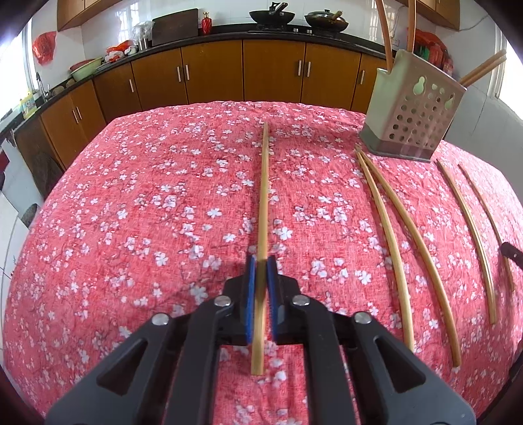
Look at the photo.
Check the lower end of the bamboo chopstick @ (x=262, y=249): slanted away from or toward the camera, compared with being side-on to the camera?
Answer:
toward the camera
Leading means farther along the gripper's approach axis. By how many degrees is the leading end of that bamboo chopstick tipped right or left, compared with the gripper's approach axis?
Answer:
3° right
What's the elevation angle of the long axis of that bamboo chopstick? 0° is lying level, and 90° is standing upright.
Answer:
0°
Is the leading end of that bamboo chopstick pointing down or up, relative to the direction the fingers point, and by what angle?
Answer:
36° up
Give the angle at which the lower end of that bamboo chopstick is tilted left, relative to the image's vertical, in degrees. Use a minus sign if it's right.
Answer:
2
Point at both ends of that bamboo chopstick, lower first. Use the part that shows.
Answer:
(x=257, y=375) and (x=266, y=121)
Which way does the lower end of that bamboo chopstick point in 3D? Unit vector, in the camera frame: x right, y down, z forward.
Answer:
x=-0.03, y=0.78, z=-0.62
